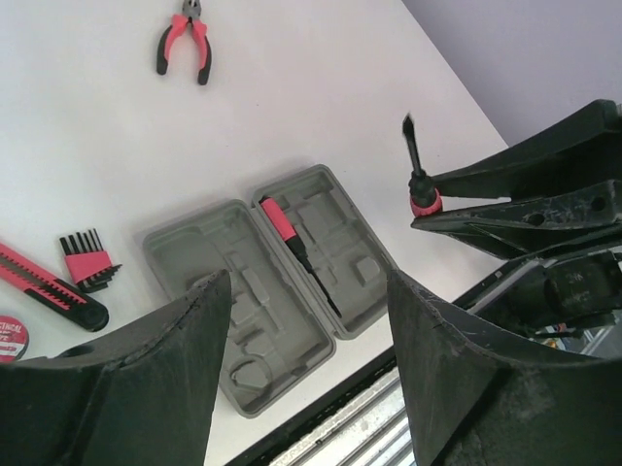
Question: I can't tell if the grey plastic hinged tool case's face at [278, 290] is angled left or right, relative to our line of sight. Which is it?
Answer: Right.

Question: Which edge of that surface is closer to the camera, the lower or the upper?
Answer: Lower.

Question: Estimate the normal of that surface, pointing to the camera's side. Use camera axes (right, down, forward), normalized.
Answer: (0.37, -0.40, -0.84)

